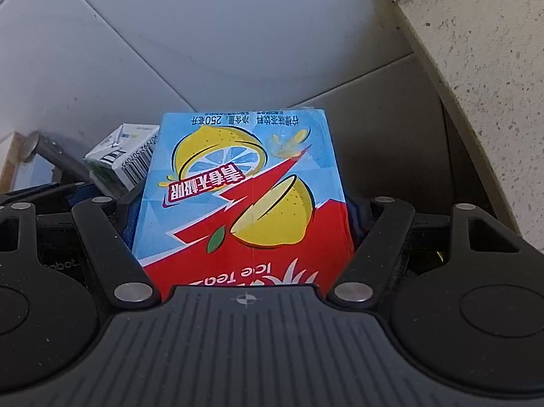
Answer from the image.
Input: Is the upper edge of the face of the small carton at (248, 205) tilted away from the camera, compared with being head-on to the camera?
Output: yes
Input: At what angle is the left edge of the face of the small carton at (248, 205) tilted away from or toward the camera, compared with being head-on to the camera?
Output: 4 degrees away
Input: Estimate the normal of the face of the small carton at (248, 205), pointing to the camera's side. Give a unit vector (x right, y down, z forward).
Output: [0.00, -0.50, -0.87]
